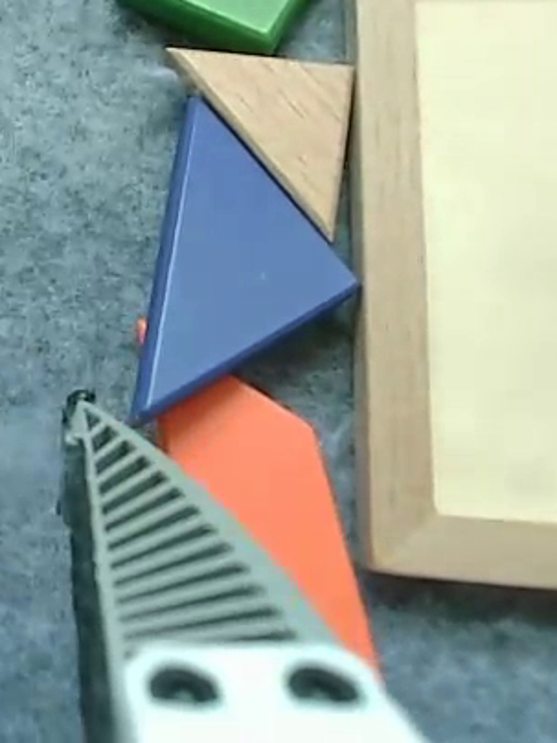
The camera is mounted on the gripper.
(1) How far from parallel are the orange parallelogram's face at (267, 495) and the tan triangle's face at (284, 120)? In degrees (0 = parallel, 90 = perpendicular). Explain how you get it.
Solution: Normal (right, down, forward): [0.19, -0.29, -0.94]
Other normal: [0.17, -0.16, -0.97]
Result: 8 degrees
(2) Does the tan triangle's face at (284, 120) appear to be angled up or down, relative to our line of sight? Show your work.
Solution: Normal (right, down, forward): [0.17, -0.16, -0.97]
Result: up
